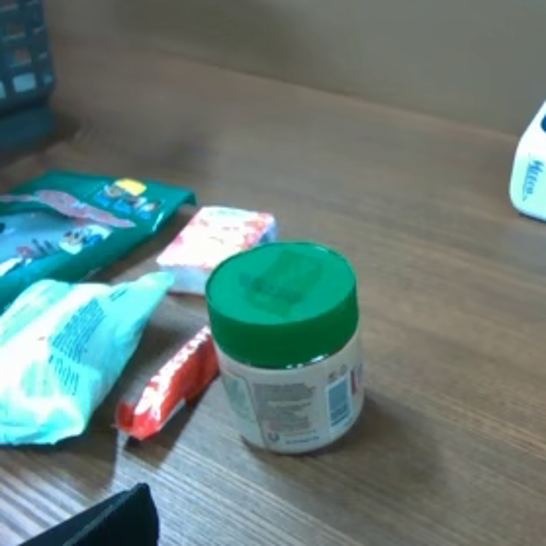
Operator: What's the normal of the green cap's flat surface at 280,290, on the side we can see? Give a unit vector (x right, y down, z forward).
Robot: (-0.12, -0.82, -0.56)
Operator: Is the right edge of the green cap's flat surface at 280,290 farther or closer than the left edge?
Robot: closer
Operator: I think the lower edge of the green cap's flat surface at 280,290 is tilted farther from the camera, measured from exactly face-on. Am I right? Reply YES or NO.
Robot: NO
